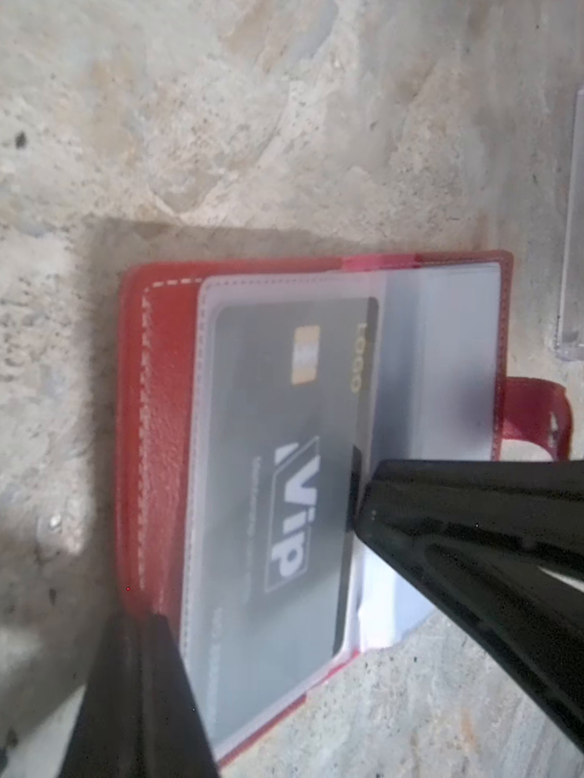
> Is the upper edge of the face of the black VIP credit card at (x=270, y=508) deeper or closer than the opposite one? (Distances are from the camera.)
Closer
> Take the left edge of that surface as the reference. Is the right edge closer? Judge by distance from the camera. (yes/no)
No
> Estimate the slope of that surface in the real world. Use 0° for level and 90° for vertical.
2 degrees
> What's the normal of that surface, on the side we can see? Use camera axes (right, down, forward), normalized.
[0.78, 0.20, -0.59]
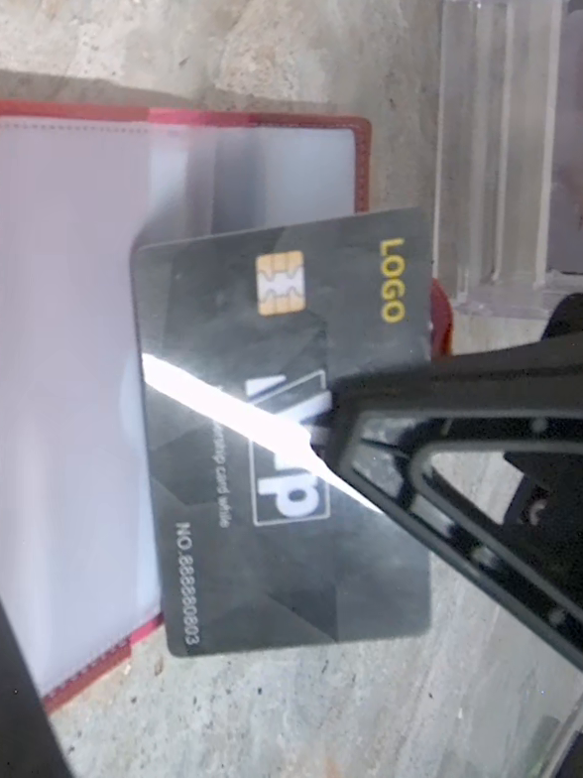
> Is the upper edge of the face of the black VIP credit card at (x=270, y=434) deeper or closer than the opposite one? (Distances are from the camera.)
Closer
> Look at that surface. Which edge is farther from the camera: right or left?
Right
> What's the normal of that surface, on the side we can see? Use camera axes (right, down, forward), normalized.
[0.45, 0.38, -0.81]
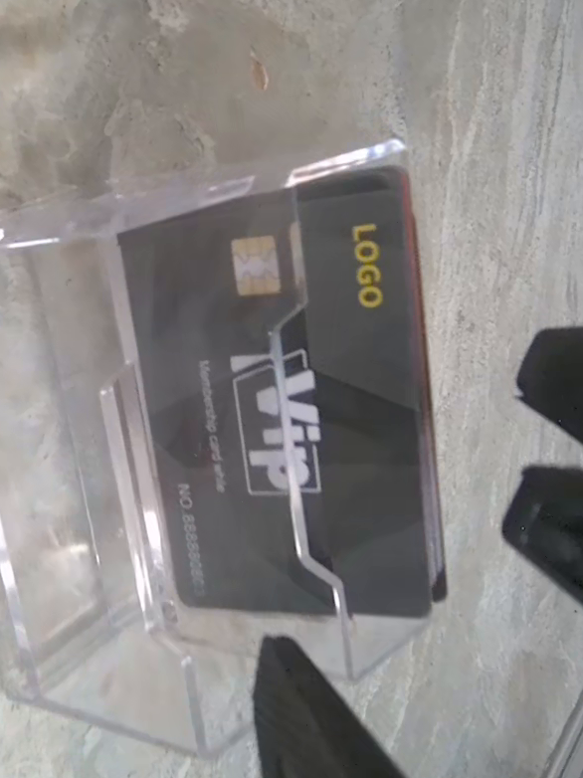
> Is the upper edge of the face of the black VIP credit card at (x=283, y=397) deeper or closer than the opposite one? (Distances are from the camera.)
Closer
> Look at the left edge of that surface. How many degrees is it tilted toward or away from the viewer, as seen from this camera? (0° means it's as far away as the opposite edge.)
Away by 1 degree
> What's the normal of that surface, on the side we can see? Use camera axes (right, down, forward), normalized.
[0.00, 0.38, -0.92]
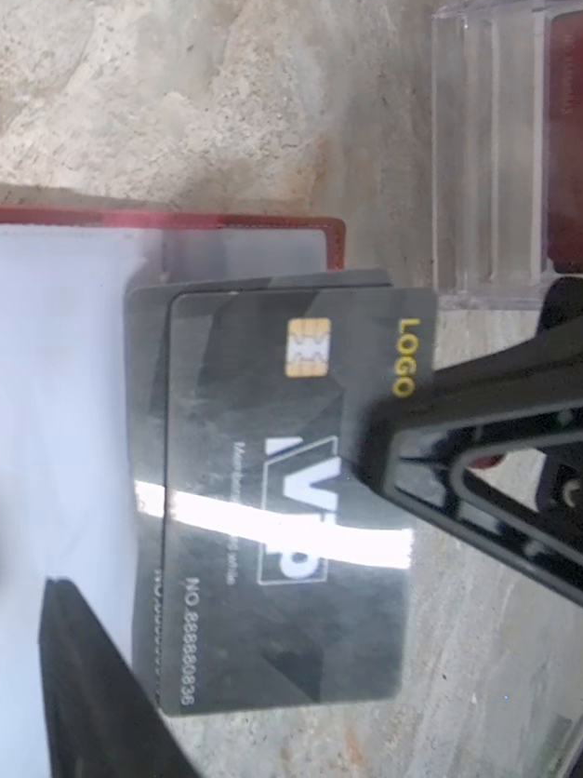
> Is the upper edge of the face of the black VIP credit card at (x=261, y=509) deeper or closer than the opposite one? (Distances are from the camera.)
Closer
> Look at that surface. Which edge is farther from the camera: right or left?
Right
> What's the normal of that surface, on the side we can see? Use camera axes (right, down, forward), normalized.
[0.56, 0.28, -0.78]
